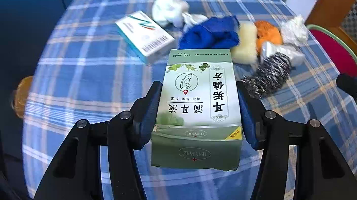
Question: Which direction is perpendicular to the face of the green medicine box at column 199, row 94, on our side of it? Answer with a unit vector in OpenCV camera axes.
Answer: (-0.15, -0.53, -0.84)

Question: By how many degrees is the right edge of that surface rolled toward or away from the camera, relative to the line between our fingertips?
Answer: 4 degrees toward

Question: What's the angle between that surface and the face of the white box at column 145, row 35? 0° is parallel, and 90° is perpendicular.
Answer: 15 degrees

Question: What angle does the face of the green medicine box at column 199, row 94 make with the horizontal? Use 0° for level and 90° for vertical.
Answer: 14 degrees

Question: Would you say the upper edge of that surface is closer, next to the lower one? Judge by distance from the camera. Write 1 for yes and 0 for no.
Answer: 0

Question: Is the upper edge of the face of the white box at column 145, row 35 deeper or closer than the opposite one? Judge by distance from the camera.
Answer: Deeper

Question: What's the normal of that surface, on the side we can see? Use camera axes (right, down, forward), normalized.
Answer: (0.03, -0.38, -0.93)

